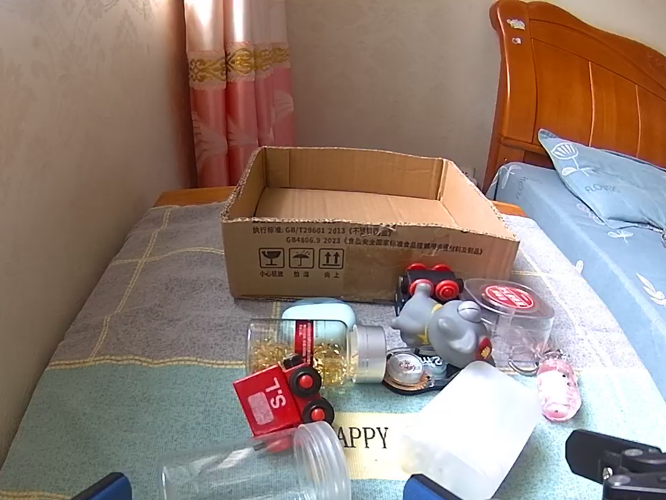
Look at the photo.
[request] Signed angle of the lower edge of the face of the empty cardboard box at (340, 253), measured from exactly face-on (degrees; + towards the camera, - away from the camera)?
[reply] -30
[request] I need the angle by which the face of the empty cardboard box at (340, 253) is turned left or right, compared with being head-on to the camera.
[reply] right by 4°
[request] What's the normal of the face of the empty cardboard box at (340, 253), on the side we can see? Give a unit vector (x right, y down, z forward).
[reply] x=0.05, y=0.49, z=-0.87
